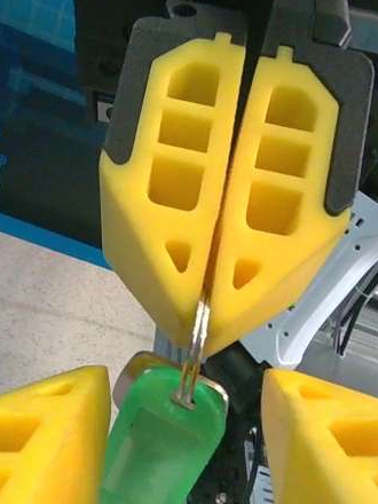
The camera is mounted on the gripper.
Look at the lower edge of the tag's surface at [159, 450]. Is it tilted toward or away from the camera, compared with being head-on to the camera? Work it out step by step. Normal (right, down, forward): x=0.07, y=0.30, z=-0.95
Result: away
